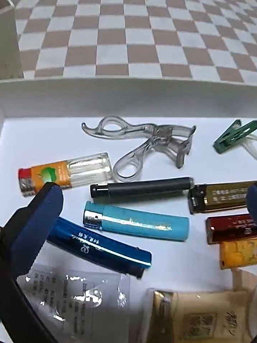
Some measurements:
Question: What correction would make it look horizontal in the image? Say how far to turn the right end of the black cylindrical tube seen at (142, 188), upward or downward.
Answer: turn it 6° down

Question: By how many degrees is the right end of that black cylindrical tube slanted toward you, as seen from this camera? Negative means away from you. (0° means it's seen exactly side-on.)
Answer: -8

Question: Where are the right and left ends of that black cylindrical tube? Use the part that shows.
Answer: (194, 182) and (90, 192)

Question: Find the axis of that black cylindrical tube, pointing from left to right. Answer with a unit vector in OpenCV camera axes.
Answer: (0.99, -0.08, 0.08)

